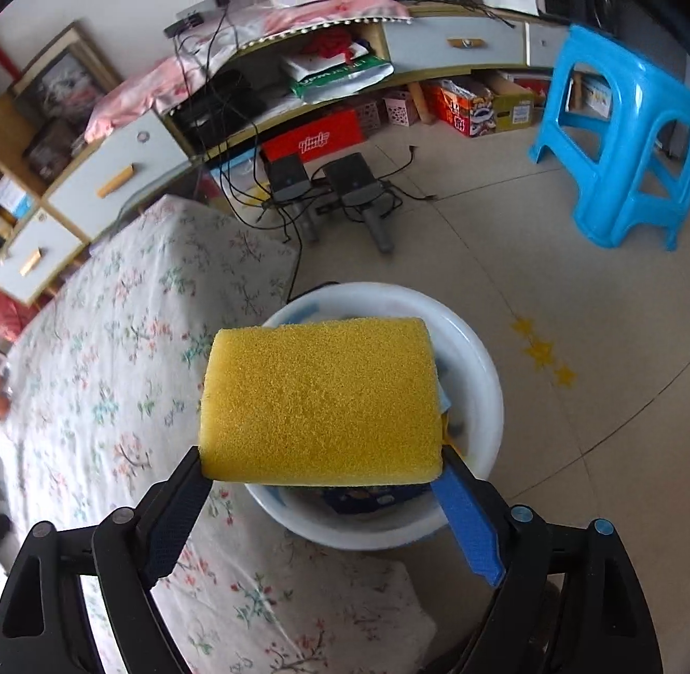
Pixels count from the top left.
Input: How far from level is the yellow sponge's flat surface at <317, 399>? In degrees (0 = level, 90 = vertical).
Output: 11°
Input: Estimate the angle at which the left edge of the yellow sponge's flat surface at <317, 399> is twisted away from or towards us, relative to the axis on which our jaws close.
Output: Away from us by 11°
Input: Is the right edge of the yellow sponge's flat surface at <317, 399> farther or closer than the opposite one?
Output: Closer
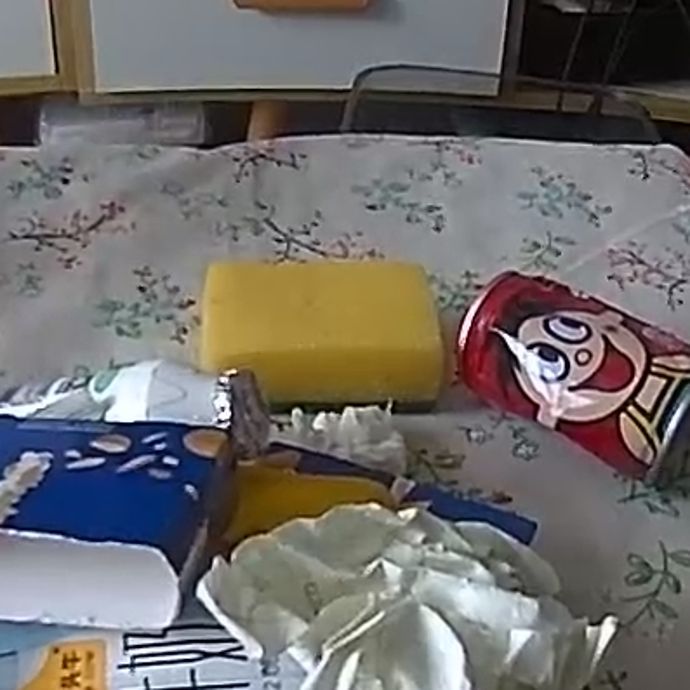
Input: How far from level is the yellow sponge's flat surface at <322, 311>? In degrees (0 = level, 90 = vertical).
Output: 3°
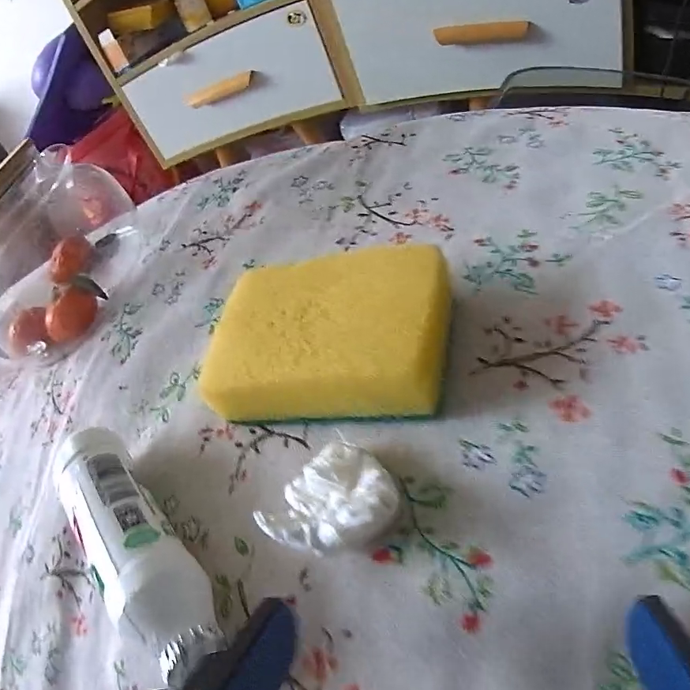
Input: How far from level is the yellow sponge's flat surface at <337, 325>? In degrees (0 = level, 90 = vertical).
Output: 2°
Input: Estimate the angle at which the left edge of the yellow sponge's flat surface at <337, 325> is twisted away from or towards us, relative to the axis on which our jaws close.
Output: Away from us by 10°
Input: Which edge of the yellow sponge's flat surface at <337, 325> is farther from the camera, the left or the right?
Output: The left edge
